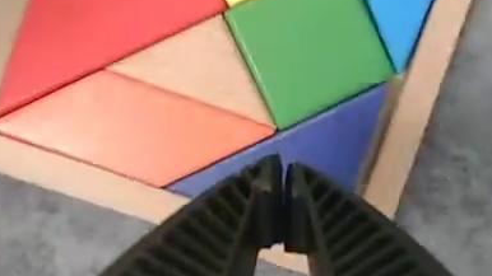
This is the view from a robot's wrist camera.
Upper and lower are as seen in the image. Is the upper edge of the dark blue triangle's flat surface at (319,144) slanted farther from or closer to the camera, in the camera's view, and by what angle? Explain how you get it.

Normal (right, down, forward): x=-0.10, y=0.13, z=-0.99
Result: 8 degrees closer

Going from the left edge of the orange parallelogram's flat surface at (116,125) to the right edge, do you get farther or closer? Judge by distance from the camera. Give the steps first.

Normal (right, down, forward): x=-0.11, y=0.09, z=-0.99
Result: closer

